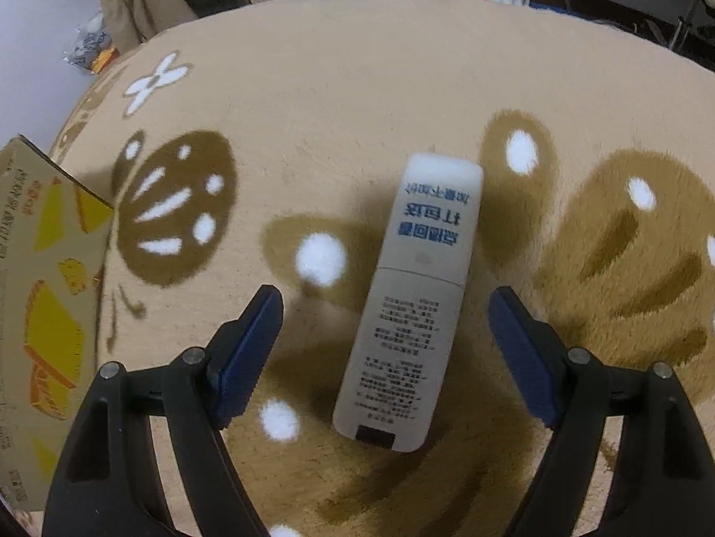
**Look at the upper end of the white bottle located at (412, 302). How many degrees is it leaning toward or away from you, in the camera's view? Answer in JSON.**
{"direction": "away", "degrees": 4}

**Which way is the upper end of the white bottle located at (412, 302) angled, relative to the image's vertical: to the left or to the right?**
Right

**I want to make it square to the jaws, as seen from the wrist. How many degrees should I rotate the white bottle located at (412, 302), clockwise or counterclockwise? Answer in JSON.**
{"turn": "CCW", "degrees": 17}

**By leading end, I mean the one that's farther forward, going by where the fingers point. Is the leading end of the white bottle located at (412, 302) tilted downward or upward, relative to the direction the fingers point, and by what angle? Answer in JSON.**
{"direction": "up", "degrees": 55}

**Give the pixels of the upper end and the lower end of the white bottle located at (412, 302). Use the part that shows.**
(444, 156) and (372, 445)

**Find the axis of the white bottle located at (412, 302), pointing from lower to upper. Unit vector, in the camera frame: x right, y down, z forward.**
(0.27, -0.96, 0.12)

